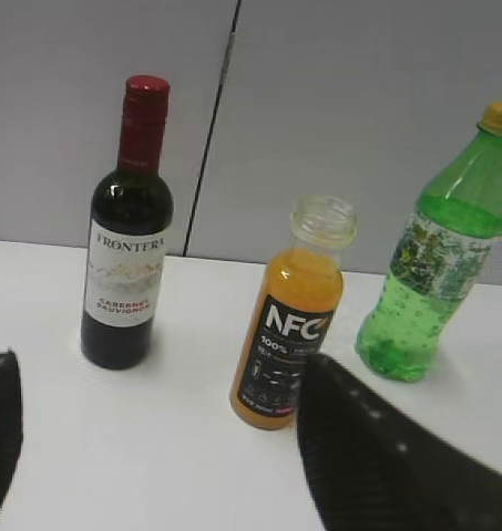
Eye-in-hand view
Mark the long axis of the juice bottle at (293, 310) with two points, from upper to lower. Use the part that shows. (333, 197) and (254, 426)
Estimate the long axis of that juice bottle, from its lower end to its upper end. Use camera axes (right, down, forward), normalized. (0.25, -0.87, -0.42)
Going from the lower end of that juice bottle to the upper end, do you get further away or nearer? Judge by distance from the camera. nearer
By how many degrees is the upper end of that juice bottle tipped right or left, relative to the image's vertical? 19 degrees right
